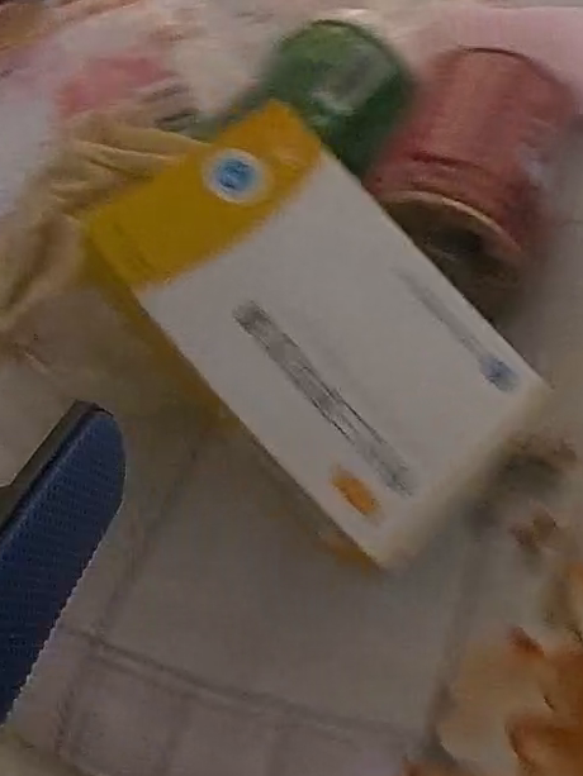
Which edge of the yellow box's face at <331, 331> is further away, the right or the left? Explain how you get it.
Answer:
Normal (right, down, forward): [0.13, -0.23, -0.97]
Result: Right
